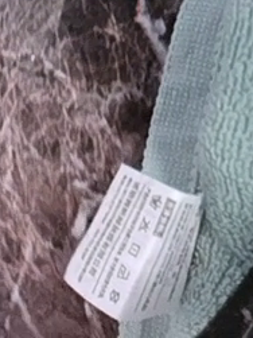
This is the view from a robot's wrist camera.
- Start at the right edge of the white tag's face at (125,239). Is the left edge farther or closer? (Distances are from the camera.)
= Farther.
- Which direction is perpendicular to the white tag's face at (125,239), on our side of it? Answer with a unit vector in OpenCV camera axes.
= (-0.52, -0.26, -0.81)
